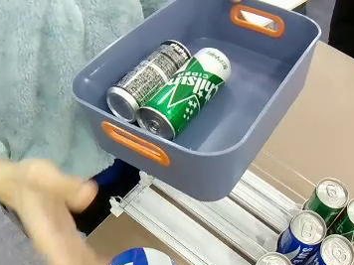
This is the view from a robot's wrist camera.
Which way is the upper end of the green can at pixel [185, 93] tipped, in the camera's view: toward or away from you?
away from me
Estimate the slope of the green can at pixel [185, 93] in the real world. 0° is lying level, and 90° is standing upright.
3°
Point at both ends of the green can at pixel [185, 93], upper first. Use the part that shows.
[223, 54] and [148, 133]
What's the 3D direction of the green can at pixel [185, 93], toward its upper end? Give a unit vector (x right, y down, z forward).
x=0.58, y=-0.67, z=0.46
